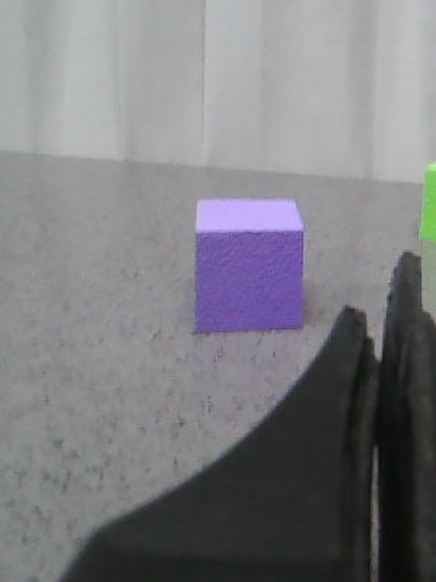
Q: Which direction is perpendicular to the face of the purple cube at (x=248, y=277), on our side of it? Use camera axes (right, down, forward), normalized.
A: (0.03, 0.37, -0.93)
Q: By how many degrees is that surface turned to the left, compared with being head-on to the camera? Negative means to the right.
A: -4
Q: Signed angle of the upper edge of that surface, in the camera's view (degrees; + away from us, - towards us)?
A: -21
